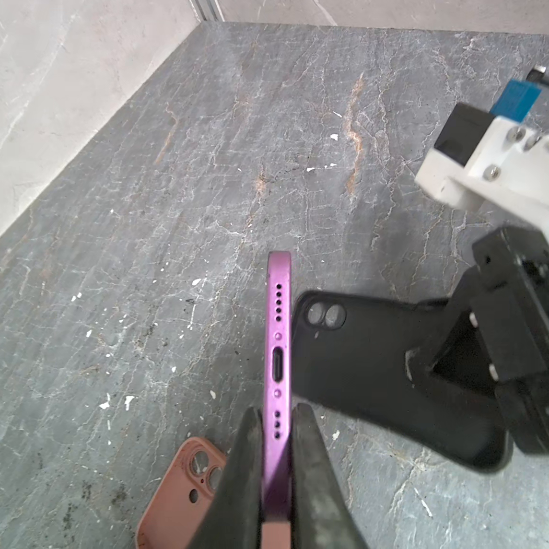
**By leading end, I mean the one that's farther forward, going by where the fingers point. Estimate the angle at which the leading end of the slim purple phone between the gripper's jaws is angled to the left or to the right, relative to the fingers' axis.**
Right by 2 degrees

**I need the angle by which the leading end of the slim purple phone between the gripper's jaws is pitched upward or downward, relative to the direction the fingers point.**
Up by 34 degrees

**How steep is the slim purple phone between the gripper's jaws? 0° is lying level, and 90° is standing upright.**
2 degrees

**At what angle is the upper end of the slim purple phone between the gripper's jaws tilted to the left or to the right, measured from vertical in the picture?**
Right by 1 degree

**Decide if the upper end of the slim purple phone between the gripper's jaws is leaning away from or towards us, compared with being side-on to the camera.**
Away

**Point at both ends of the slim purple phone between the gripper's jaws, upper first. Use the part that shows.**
280,251 and 275,521

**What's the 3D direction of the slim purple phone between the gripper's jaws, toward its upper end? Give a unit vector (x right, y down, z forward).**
(0.03, -0.91, 0.41)

